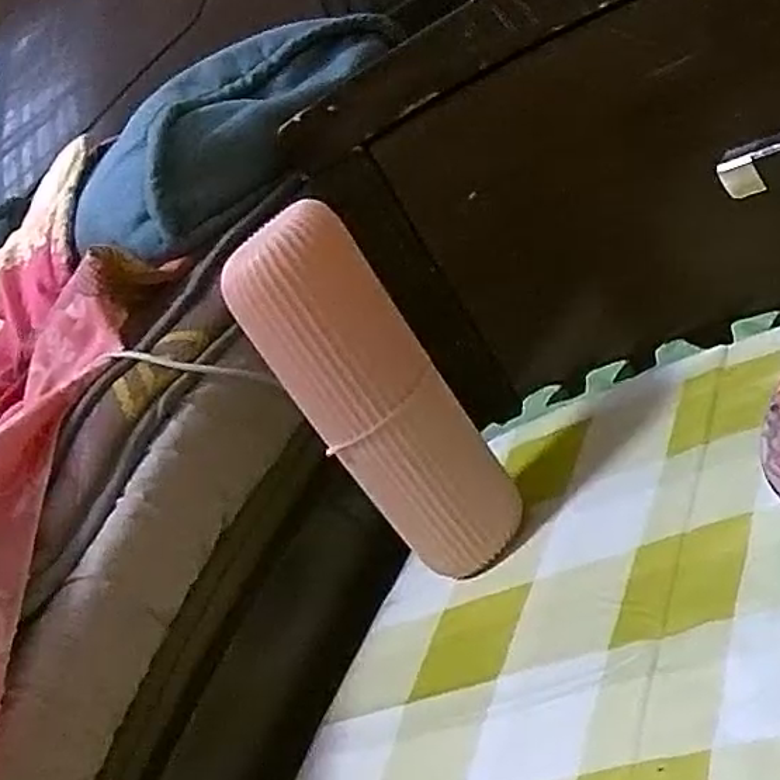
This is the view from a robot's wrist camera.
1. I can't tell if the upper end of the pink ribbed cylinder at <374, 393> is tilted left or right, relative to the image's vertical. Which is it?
left
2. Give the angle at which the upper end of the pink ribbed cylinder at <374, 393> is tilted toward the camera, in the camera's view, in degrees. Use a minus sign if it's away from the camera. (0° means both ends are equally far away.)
19
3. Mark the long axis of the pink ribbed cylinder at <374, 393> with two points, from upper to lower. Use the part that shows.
<270, 219> and <489, 564>
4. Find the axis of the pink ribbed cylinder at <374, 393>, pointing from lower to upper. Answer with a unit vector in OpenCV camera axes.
[-0.54, -0.78, -0.31]
